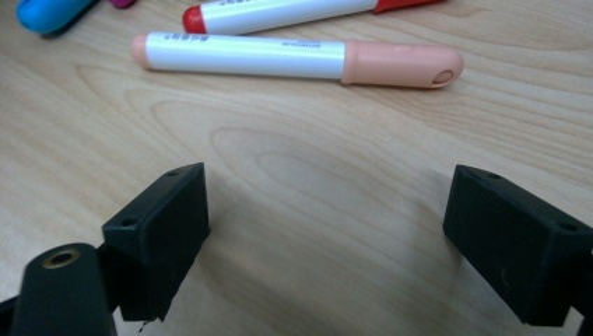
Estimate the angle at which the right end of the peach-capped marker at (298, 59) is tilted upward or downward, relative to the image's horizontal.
Downward by 4°
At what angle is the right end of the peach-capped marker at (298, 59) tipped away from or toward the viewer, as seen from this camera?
Toward the viewer by 7°
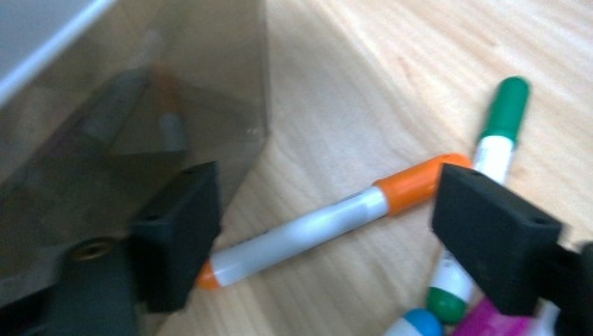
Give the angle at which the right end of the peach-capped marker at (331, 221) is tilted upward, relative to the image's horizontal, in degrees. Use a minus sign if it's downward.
24
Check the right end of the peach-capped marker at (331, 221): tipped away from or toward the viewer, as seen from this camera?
Away from the viewer
